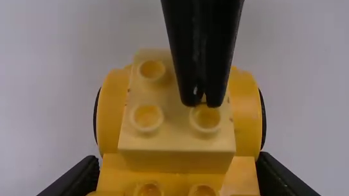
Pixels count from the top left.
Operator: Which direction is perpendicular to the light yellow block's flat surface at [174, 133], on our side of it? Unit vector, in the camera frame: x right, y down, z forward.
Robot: [-0.05, -0.41, -0.91]
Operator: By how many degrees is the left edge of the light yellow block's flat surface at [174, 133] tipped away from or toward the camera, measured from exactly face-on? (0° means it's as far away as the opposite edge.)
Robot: Away from the camera by 3 deg
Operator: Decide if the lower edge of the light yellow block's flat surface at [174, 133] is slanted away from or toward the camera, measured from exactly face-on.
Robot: Toward the camera
